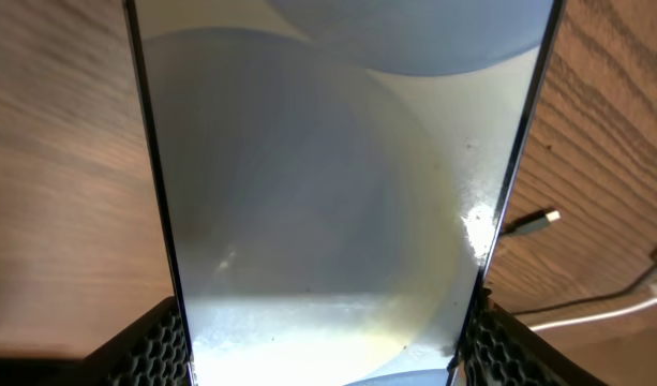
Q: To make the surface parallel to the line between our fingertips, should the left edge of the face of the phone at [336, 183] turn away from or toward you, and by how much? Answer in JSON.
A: {"turn": "toward", "degrees": 1}
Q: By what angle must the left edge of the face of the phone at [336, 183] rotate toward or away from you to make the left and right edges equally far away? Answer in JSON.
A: {"turn": "away", "degrees": 2}
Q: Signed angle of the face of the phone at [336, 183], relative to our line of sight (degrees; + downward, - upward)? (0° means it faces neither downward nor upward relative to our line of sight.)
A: 22
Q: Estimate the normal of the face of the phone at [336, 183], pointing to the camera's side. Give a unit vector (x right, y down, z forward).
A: x=0.01, y=0.40, z=-0.92
